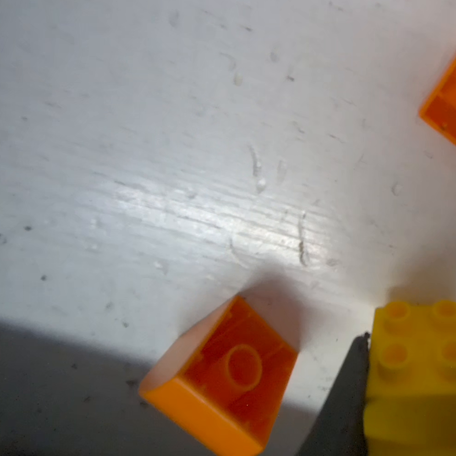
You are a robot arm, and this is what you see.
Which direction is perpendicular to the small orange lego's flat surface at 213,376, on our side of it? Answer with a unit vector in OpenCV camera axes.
[0.62, -0.49, -0.62]
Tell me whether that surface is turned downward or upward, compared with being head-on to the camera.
upward
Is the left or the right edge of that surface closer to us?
the left edge
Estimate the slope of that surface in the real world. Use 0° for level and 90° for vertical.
88°
